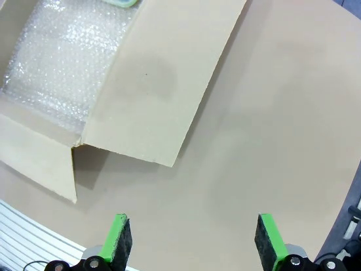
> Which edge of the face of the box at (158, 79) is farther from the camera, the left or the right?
the right edge
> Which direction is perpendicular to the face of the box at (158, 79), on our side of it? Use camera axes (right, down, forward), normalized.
(0.43, 0.24, -0.87)
